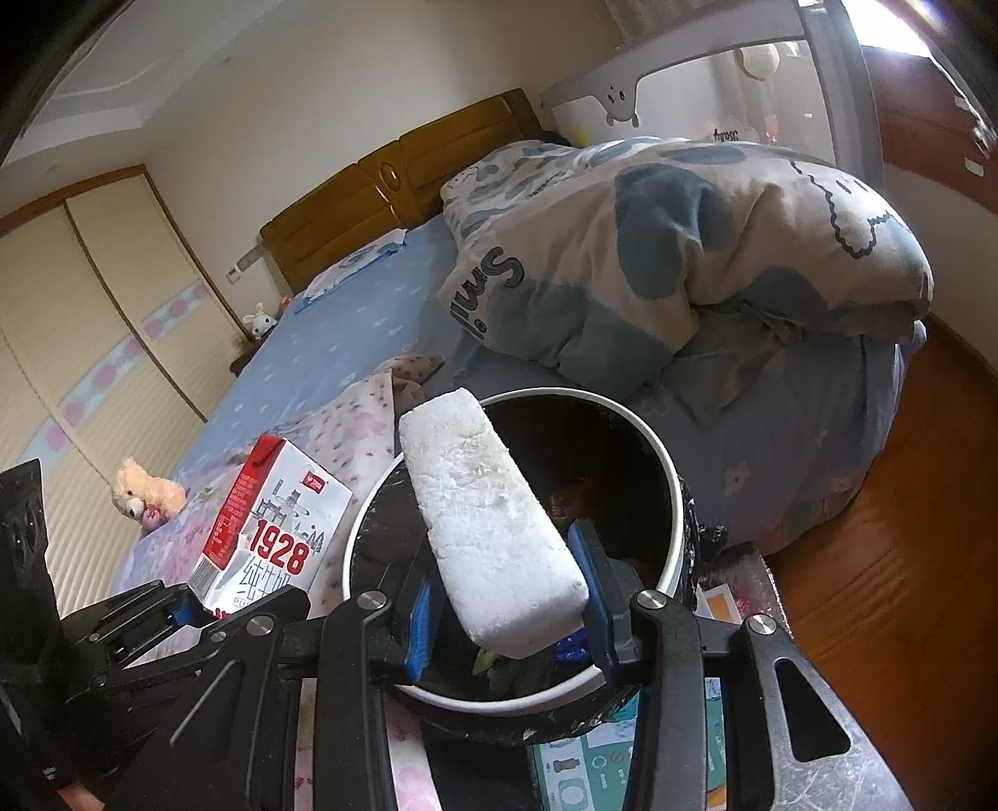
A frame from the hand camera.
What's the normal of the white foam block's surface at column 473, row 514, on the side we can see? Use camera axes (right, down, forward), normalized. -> x=-0.20, y=-0.70, z=-0.68
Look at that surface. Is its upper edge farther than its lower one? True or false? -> true
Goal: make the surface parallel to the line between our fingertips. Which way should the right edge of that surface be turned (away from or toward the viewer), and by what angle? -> turn it away from the viewer by 11°
